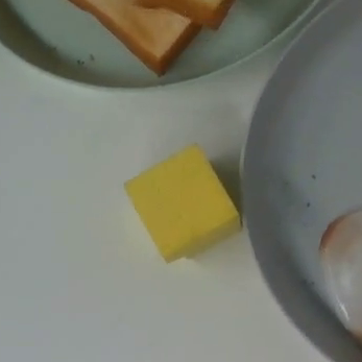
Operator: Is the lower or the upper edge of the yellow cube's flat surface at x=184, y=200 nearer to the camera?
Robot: lower
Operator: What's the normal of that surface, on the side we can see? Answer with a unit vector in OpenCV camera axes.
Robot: (-0.11, -0.21, -0.97)
